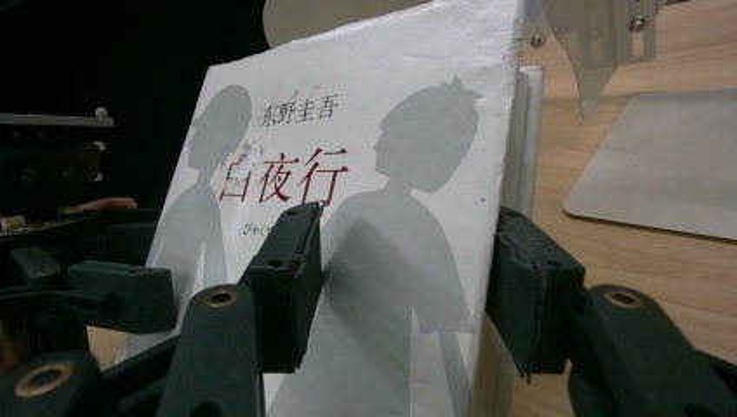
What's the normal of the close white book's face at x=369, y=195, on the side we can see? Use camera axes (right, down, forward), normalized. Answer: x=-0.54, y=-0.23, z=-0.81
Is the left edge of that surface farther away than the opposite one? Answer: Yes.
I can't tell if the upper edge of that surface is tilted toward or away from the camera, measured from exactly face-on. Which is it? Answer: Away.
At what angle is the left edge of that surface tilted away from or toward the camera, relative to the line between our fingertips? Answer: Away by 33 degrees.
